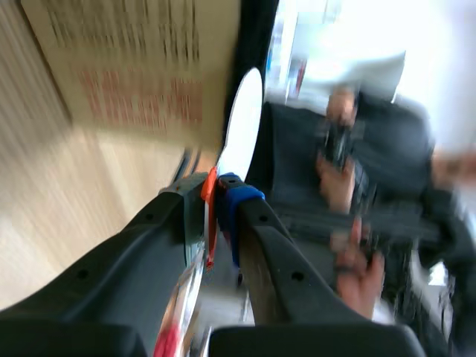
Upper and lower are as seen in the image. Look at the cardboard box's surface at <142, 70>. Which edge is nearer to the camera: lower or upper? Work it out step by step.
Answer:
Normal (right, down, forward): (-0.22, 0.73, -0.65)
Result: The upper edge
